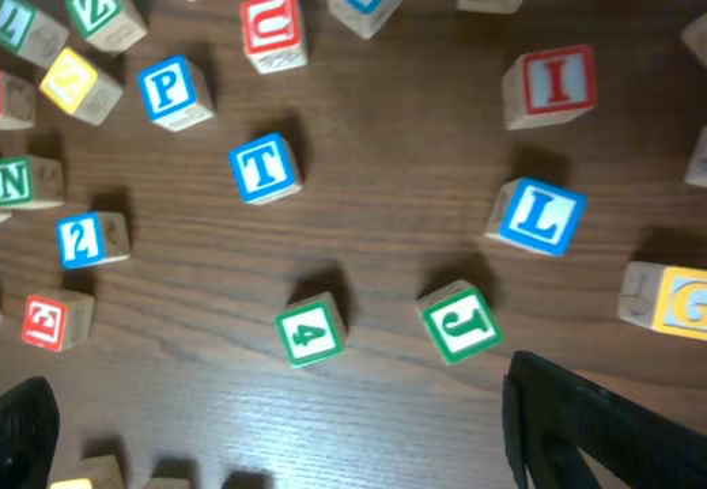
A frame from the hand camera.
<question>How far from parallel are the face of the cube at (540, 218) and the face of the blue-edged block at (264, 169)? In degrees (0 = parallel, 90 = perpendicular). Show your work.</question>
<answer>Normal (right, down, forward): (-0.05, 0.03, -1.00)
Other normal: (-0.05, 0.03, -1.00)
Result: 1°.</answer>
